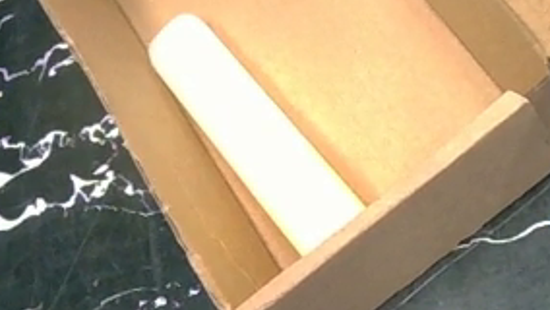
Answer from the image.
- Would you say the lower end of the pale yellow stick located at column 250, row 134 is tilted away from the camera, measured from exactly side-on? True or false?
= False.
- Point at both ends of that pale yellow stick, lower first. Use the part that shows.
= column 334, row 233 and column 161, row 28
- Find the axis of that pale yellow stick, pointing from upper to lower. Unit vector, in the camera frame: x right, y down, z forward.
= [0.53, 0.63, -0.57]
